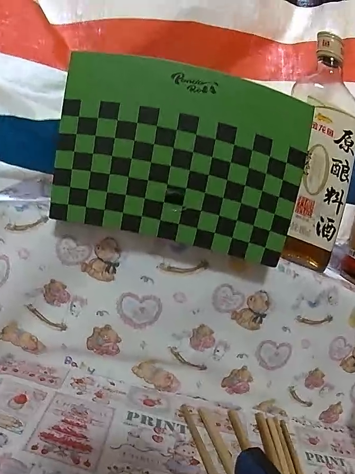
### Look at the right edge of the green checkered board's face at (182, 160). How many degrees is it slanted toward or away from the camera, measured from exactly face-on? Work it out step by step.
Normal (right, down, forward): x=0.05, y=0.21, z=-0.98
Result: away by 4 degrees

